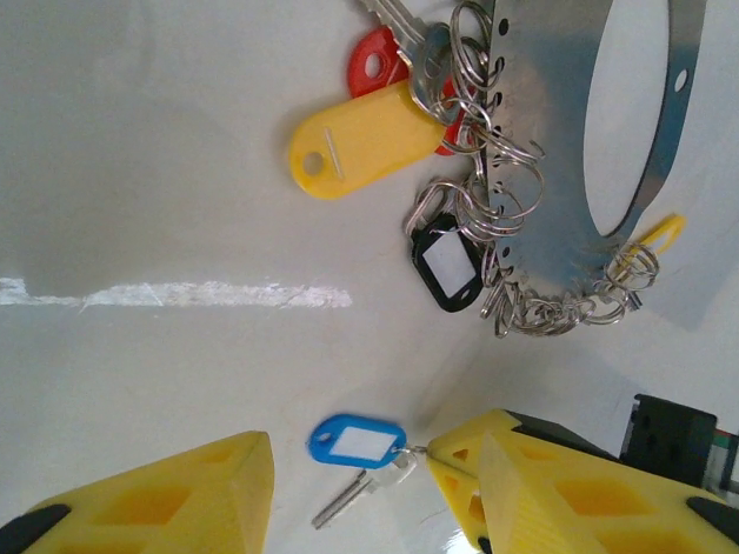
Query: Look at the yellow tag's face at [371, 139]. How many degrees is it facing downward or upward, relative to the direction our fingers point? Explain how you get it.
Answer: Normal (right, down, forward): x=0.52, y=0.46, z=-0.72
Fingers: x=0.01, y=-0.42, z=0.91
Result: 8 degrees downward
